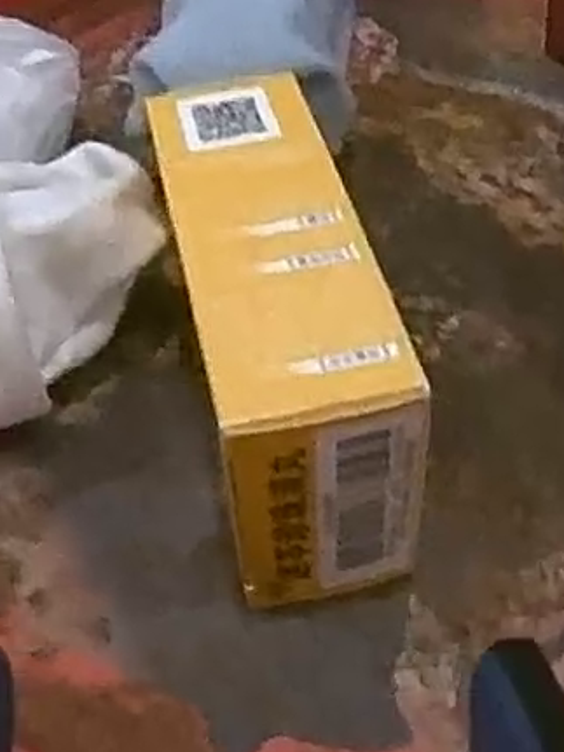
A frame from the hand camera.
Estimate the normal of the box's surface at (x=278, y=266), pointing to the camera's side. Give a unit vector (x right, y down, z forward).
x=-0.06, y=-0.66, z=-0.75
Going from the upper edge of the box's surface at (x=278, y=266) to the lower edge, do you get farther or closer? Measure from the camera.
closer
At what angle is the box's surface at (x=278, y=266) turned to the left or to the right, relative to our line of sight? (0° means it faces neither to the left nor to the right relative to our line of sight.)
to the left by 5°
